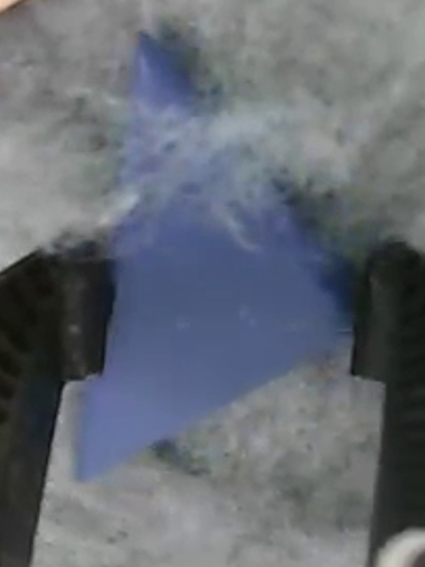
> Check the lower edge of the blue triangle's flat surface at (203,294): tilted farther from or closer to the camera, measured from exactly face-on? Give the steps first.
Normal (right, down, forward): (-0.03, 0.60, -0.80)
Result: farther
